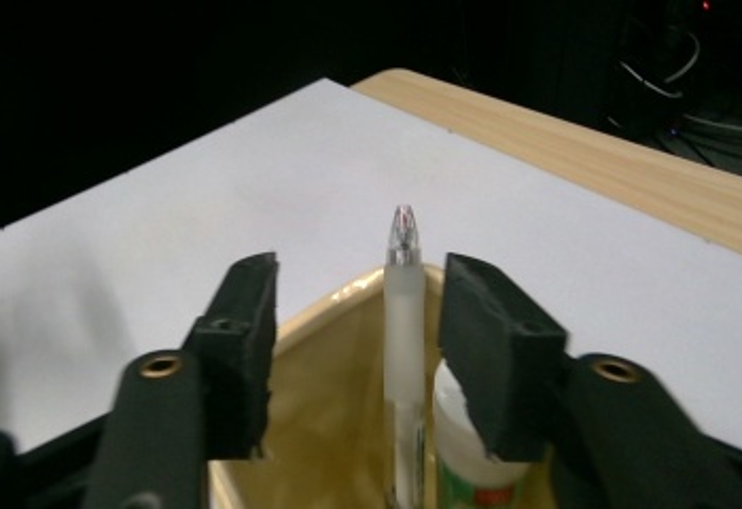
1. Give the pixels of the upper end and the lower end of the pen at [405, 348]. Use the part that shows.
[402, 206] and [409, 507]
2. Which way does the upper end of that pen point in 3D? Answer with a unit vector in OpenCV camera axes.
x=-0.03, y=-0.99, z=-0.10
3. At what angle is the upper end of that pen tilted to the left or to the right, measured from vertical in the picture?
Left by 1 degree.
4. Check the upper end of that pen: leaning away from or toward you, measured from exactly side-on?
Toward.
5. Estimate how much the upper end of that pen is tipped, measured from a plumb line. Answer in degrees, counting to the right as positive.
9
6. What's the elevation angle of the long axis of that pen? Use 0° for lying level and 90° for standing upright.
53 degrees.
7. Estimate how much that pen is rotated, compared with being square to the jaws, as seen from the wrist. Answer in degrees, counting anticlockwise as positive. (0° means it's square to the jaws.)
3
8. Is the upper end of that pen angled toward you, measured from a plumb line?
No.
